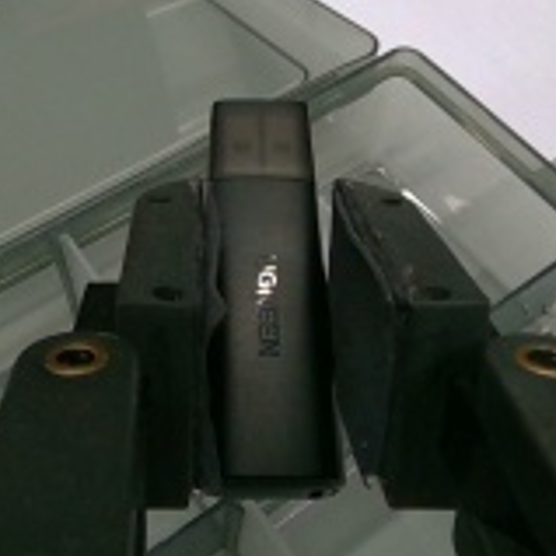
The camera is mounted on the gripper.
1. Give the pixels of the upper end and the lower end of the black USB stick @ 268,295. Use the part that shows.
254,100 and 282,495
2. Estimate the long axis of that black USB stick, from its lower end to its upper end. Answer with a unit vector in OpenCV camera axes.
(-0.07, -0.89, 0.44)
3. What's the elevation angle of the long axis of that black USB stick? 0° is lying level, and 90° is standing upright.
4°.
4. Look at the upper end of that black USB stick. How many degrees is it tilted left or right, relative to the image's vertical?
4° left.
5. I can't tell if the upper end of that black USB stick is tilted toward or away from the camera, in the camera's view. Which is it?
Away from the camera.
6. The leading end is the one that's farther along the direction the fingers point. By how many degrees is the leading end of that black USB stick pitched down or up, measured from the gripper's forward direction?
43° up.
